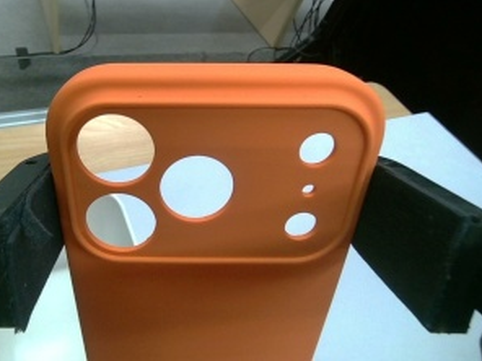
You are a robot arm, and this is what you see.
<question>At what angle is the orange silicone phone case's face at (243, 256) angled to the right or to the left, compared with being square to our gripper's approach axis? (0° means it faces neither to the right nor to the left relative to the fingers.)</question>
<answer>0°</answer>
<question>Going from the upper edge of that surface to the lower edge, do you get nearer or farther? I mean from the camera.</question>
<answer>farther</answer>
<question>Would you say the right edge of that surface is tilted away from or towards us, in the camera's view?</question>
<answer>away</answer>
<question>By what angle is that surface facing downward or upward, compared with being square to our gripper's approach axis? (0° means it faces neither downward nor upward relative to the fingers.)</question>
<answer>7° down</answer>
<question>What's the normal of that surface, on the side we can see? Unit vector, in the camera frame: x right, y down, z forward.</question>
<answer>x=0.18, y=0.45, z=-0.88</answer>
